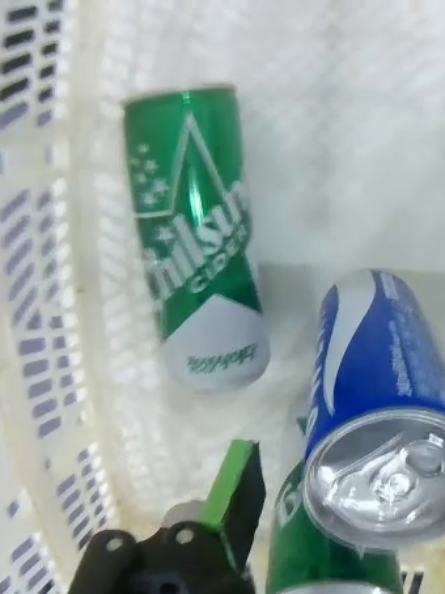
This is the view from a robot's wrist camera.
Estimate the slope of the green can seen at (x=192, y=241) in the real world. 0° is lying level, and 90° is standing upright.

2°

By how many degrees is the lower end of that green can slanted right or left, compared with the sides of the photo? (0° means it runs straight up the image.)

Right by 12°

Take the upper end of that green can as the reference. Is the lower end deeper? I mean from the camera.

Yes

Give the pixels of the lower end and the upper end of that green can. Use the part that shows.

(x=228, y=389) and (x=167, y=91)

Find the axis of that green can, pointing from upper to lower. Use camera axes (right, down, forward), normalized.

x=0.21, y=0.93, z=0.31

